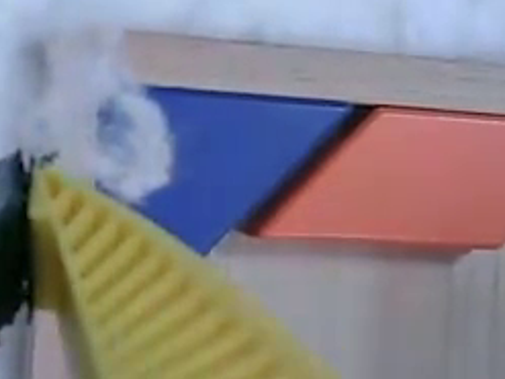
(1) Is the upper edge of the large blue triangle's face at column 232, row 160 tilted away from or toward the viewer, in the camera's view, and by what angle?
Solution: Toward by 5°.
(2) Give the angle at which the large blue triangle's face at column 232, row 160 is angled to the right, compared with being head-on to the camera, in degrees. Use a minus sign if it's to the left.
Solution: 22
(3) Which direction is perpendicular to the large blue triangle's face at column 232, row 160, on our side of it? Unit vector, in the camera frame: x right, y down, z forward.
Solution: [0.39, 0.11, -0.92]
